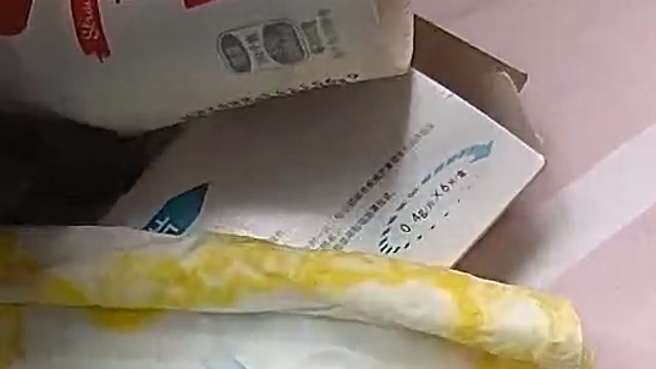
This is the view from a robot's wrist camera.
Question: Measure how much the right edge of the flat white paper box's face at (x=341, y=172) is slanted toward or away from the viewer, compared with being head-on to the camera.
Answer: 3 degrees toward the viewer.

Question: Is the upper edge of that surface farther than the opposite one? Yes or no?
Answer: Yes.

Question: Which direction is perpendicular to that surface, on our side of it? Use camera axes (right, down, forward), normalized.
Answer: [-0.06, -0.47, -0.88]

